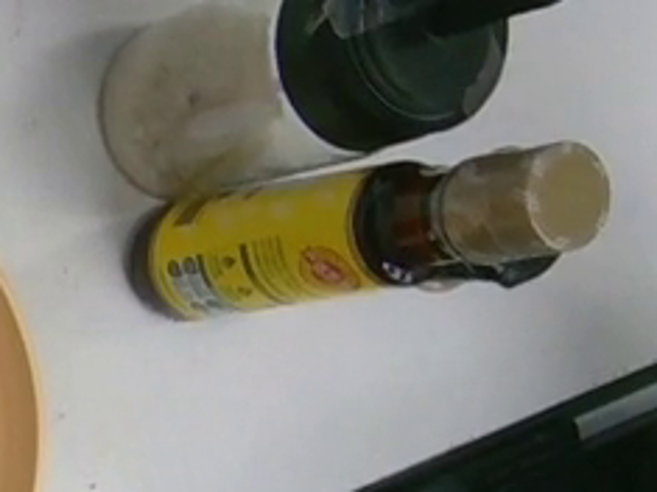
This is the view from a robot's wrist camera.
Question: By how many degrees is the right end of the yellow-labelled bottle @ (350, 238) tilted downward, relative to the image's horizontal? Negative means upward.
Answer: -9

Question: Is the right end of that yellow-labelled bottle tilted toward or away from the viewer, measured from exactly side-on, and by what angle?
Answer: 41 degrees toward.

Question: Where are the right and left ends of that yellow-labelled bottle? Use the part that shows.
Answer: (609, 198) and (132, 271)

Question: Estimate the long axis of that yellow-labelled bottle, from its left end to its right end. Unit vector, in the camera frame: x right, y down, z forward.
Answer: [0.75, -0.09, -0.65]

